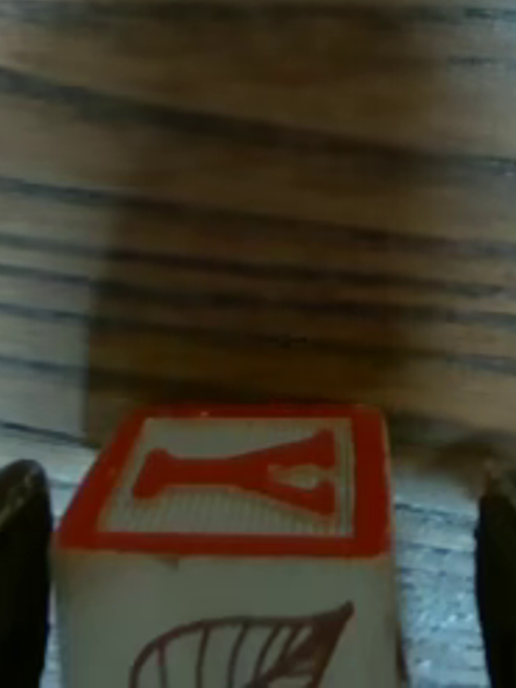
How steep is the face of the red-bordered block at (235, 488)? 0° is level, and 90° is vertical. 88°
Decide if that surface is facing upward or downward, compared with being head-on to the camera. Up
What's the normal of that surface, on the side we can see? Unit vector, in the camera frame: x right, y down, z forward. [-0.03, -0.92, -0.38]
